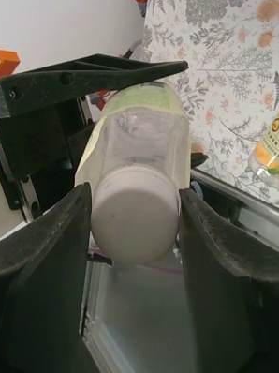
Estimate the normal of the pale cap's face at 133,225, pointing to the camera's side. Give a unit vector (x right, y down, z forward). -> [-0.03, 0.18, -0.98]
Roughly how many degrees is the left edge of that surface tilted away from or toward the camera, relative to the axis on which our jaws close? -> 2 degrees away
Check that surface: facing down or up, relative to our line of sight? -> down
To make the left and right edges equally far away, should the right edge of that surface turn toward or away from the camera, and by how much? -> turn it 3 degrees away from the camera
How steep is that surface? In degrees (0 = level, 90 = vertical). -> 58 degrees
